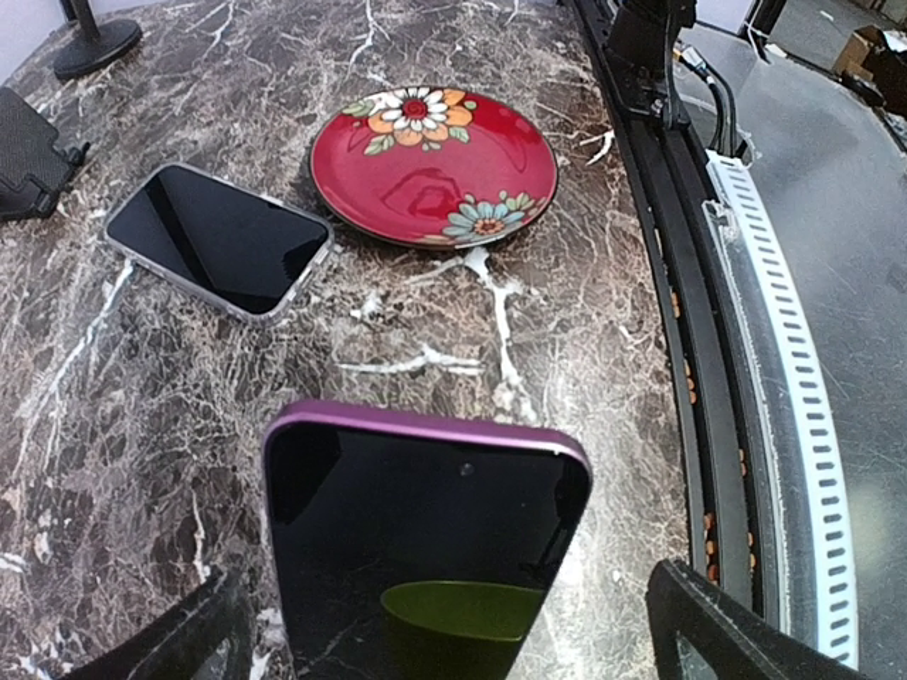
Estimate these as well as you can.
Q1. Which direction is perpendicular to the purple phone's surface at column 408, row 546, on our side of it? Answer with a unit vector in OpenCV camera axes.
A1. x=0.01, y=0.36, z=-0.93

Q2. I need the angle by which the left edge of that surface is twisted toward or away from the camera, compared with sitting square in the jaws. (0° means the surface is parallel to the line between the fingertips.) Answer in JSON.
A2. {"direction": "none", "degrees": 0}

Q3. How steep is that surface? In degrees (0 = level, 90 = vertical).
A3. 49 degrees

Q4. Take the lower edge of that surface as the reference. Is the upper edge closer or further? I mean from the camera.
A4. closer

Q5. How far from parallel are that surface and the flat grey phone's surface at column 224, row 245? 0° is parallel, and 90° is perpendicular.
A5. 49 degrees

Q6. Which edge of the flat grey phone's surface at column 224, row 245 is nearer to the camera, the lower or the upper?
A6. the lower edge

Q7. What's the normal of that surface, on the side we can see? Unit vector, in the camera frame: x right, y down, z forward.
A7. x=0.11, y=-0.47, z=-0.88

